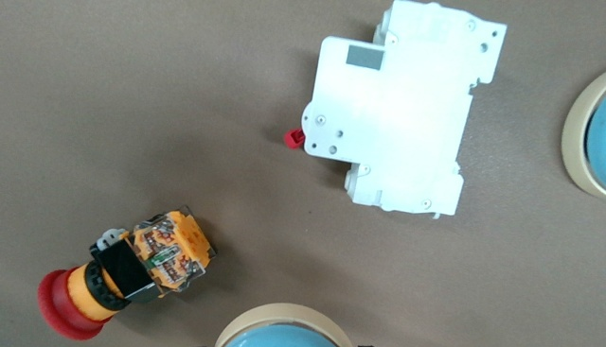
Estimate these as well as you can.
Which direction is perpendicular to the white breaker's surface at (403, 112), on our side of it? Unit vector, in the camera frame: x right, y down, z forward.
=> x=-0.05, y=0.10, z=-0.99
